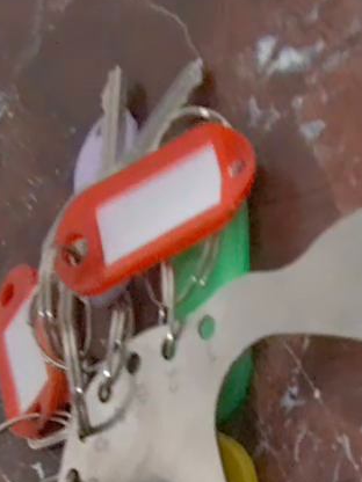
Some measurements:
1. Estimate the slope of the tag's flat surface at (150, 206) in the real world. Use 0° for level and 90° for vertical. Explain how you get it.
Normal (right, down, forward): [-0.59, -0.41, -0.70]
Up: [-0.72, -0.38, -0.58]
Result: 11°
